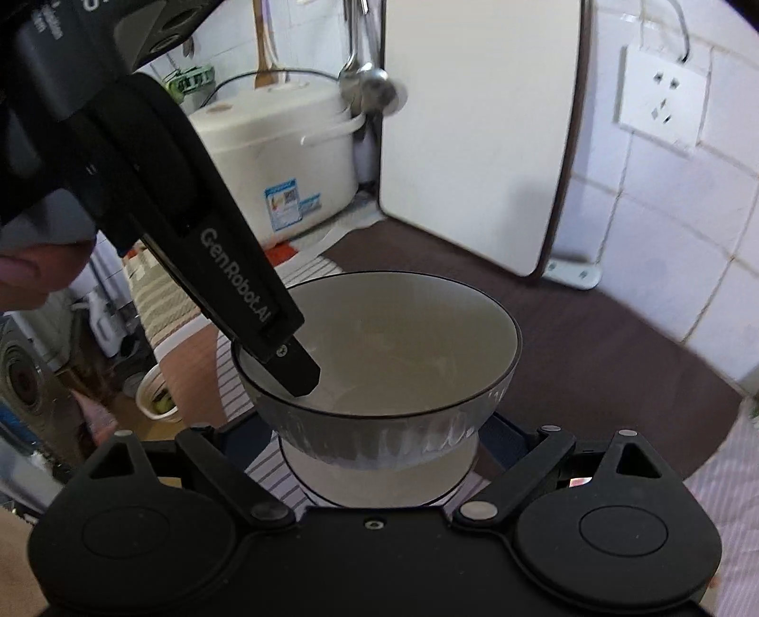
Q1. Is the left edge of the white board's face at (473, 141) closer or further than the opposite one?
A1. further

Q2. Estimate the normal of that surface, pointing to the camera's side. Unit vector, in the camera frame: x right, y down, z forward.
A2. x=-0.73, y=0.40, z=-0.55

